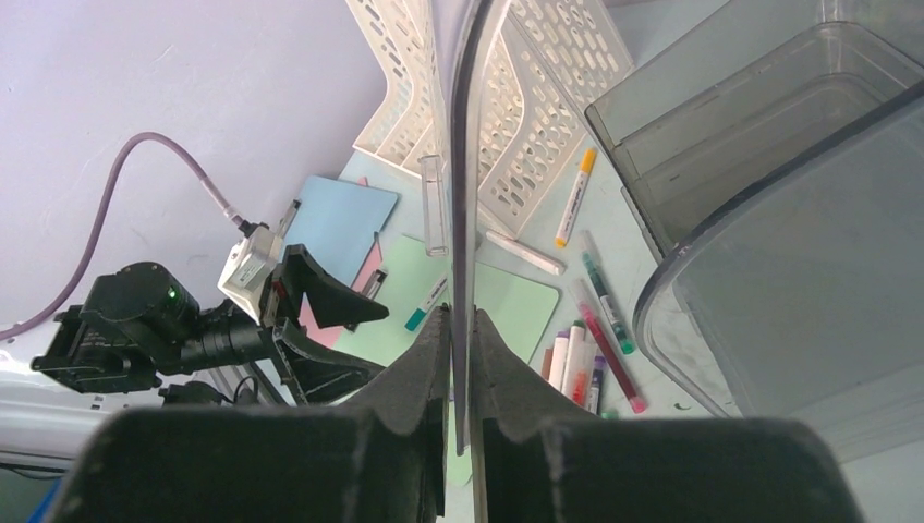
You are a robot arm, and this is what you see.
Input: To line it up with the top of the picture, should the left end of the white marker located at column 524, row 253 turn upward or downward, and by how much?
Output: turn it downward by 27°
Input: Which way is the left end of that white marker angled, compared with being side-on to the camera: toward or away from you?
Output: away from me
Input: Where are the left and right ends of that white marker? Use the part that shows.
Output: column 486, row 233 and column 562, row 272
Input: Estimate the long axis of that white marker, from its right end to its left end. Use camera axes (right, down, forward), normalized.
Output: [-0.57, -0.35, 0.74]
